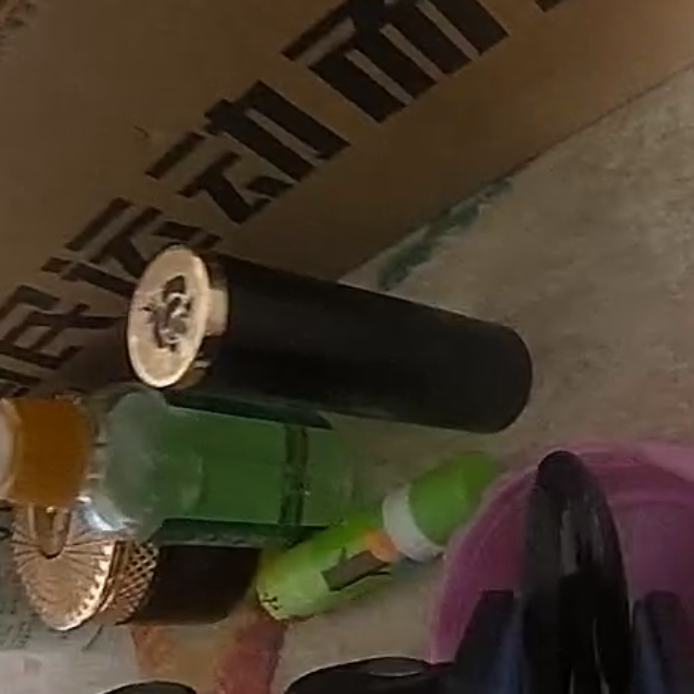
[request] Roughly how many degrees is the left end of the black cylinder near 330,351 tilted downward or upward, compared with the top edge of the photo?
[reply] 12° up.
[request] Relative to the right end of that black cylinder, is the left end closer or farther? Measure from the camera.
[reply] Closer.
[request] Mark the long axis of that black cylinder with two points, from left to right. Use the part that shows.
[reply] 130,309 and 530,391
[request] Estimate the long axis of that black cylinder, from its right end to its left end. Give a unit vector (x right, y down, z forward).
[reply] [-0.74, -0.15, -0.65]
